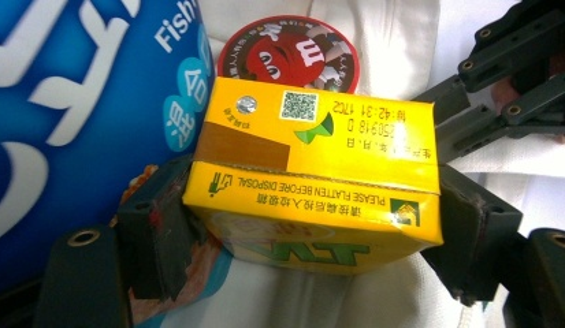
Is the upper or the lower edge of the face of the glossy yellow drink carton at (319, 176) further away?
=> upper
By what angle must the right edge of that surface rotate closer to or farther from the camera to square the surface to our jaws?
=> 0°
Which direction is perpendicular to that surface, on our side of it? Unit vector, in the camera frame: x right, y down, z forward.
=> (0.02, -0.34, -0.94)
